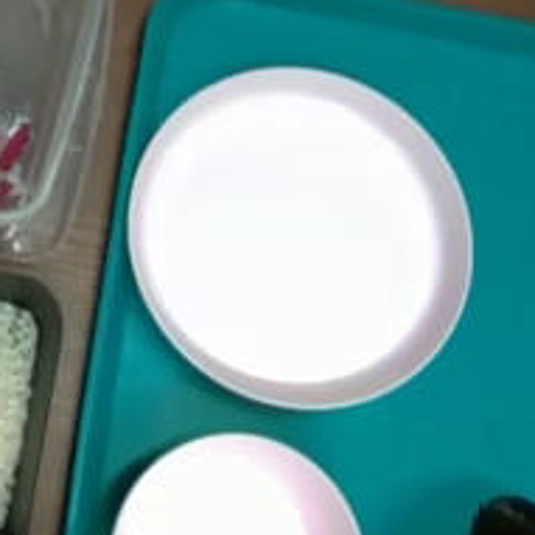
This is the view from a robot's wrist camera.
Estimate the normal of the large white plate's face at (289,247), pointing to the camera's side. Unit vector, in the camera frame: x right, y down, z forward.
x=0.28, y=-0.15, z=-0.95
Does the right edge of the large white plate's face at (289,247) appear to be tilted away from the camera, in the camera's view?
Yes.
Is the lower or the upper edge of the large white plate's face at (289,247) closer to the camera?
Lower.
